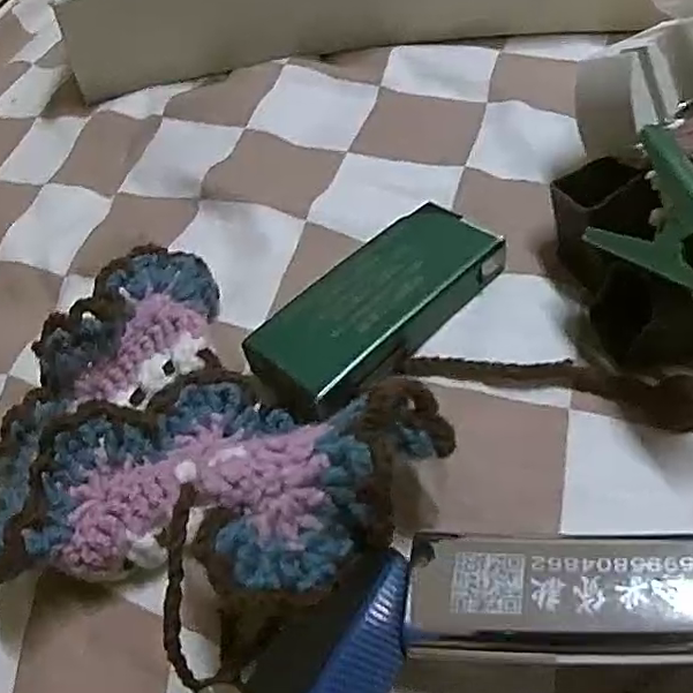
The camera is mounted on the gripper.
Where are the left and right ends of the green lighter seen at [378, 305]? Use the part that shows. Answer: [270, 394] and [491, 220]
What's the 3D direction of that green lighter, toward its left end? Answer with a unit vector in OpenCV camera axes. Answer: [-0.72, 0.58, -0.38]
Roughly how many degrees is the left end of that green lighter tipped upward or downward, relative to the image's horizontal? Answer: Down by 38 degrees
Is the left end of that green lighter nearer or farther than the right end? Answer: Nearer
